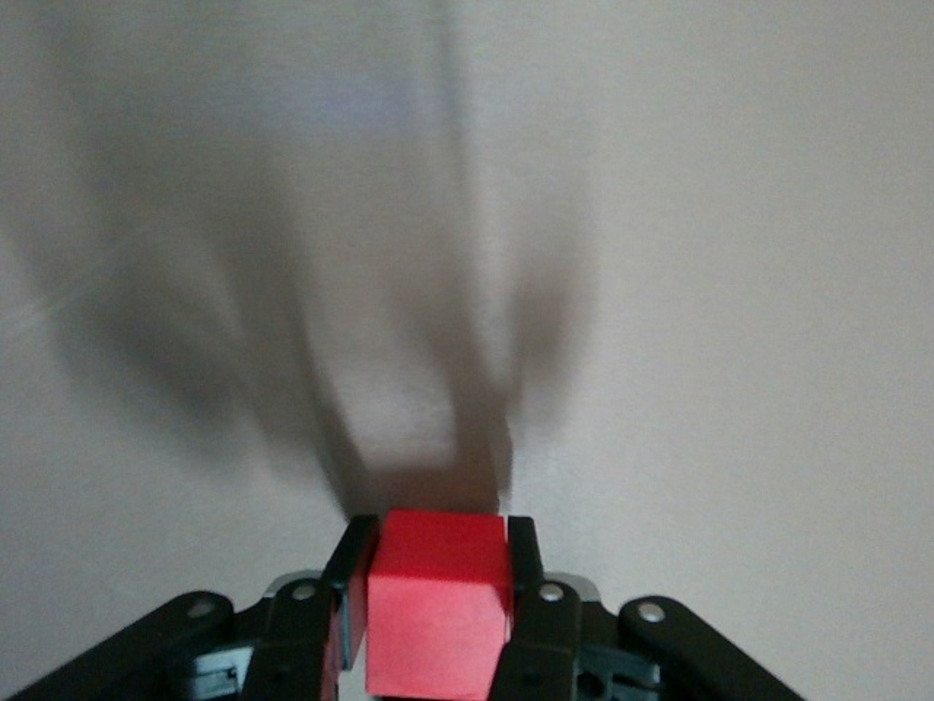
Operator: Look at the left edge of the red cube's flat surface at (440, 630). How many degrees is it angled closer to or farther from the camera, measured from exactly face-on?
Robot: 6° farther.
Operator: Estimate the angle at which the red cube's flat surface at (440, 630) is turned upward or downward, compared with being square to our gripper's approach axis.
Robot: 6° down.
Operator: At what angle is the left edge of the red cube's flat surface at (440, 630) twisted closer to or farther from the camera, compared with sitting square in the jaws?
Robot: 2° farther.
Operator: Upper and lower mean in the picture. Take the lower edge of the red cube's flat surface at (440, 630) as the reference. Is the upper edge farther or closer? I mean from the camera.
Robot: Closer.
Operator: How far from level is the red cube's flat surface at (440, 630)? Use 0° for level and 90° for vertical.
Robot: 12°.
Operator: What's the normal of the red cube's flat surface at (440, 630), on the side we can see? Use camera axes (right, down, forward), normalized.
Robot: (-0.05, 0.18, -0.98)
